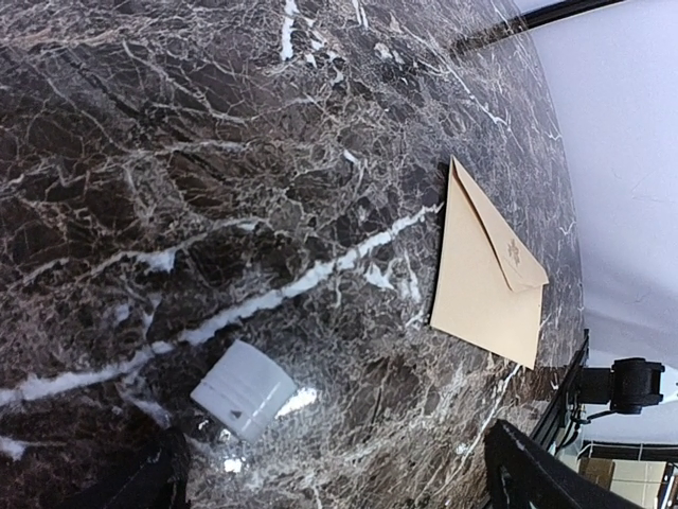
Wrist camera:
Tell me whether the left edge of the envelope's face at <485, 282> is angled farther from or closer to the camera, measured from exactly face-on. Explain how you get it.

Normal (right, down, forward): x=0.68, y=-0.06, z=-0.73
Result: closer

